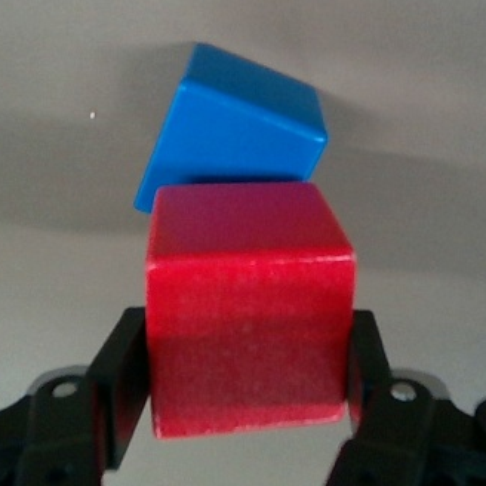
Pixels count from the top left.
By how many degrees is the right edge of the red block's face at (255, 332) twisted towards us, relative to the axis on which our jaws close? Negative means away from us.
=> -7
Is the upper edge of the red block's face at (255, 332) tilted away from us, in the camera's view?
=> No.
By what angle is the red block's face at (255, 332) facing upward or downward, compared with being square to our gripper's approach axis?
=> 7° downward.
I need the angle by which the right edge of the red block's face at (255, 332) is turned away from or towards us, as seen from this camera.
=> 6° away from us.
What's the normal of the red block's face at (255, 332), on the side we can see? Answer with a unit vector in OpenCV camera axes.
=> (0.06, 0.40, -0.91)
